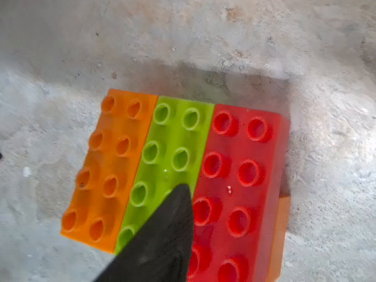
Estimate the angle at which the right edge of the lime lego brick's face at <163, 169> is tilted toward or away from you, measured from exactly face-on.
38 degrees toward
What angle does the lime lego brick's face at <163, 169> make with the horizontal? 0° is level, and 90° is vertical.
25 degrees
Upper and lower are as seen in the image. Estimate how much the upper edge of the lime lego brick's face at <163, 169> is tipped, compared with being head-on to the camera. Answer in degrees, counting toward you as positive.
4
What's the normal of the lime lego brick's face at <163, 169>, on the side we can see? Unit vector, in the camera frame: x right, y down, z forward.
x=-0.56, y=0.00, z=-0.83
